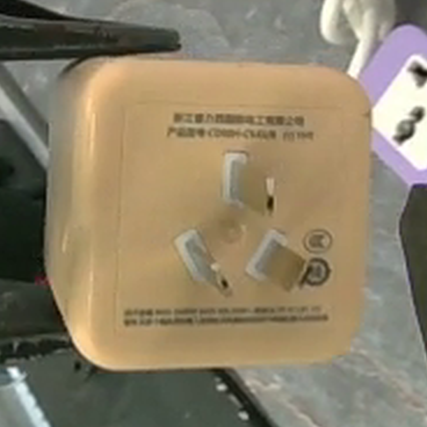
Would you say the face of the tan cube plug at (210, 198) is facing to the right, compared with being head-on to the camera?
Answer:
Yes
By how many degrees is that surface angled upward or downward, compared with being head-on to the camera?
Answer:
10 degrees down
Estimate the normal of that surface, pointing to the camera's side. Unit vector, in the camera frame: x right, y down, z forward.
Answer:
x=0.23, y=0.18, z=-0.96
